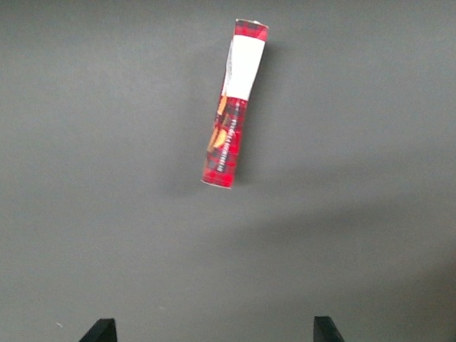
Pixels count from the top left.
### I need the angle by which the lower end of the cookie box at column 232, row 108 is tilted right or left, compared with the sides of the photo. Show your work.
Ends: lower column 214, row 186; upper column 252, row 20
Result: Left by 13°

